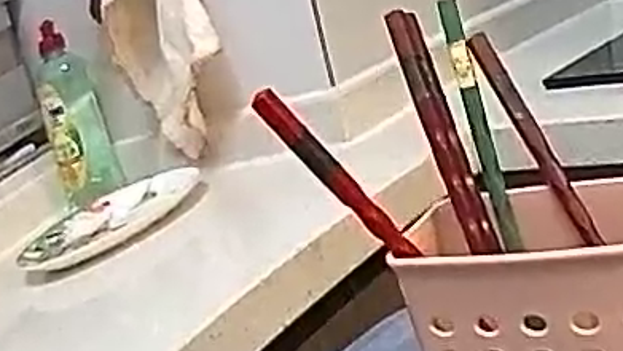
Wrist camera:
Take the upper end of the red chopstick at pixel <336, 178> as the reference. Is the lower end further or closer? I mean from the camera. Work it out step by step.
Ends: lower <416, 262>; upper <257, 94>
Axis, upper to lower (right, down, forward): (0.68, 0.68, 0.27)
Result: Further
